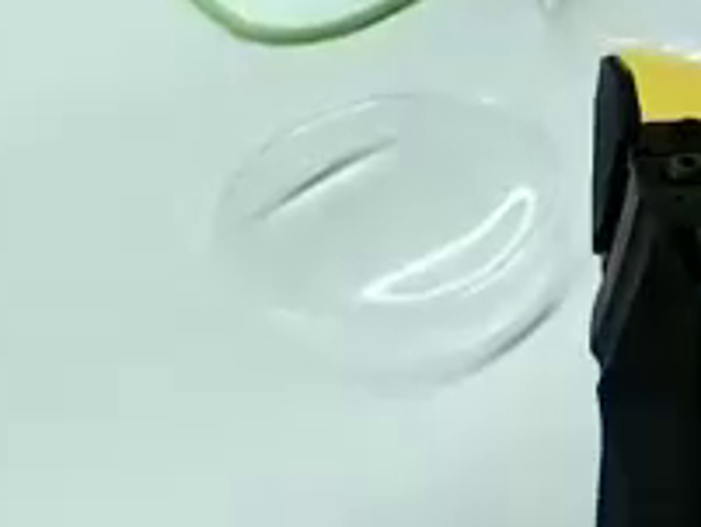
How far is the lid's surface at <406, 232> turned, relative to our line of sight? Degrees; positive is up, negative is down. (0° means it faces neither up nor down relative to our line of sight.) 44
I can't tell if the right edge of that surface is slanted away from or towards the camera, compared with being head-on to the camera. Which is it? towards
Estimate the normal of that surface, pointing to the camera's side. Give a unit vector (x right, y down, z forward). x=-0.15, y=-0.66, z=-0.74
